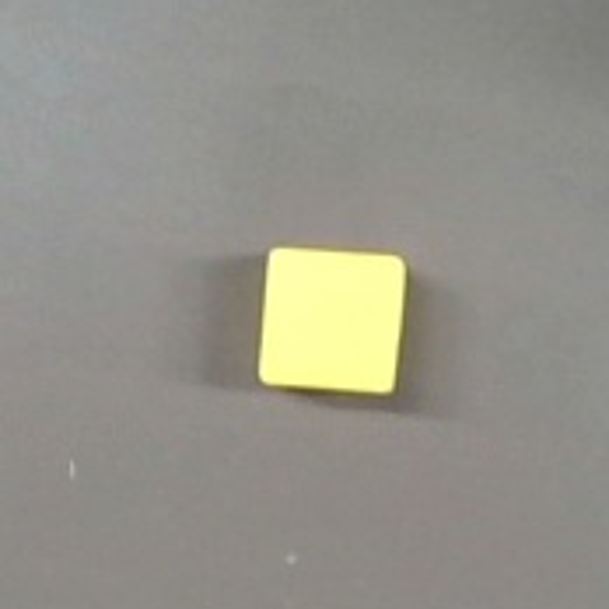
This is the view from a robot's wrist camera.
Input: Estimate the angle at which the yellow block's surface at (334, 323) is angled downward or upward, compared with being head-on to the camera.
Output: 1° upward
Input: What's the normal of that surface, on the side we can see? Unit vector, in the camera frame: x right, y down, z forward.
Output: x=-0.01, y=-0.03, z=-1.00
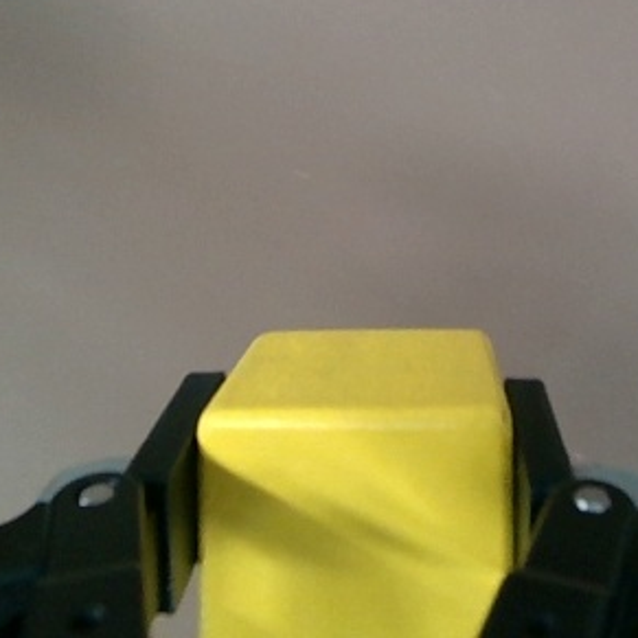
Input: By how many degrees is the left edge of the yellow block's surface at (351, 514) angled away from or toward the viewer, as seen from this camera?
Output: 5° away from the viewer
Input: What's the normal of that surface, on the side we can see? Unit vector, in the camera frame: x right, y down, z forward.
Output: x=-0.12, y=0.19, z=-0.97
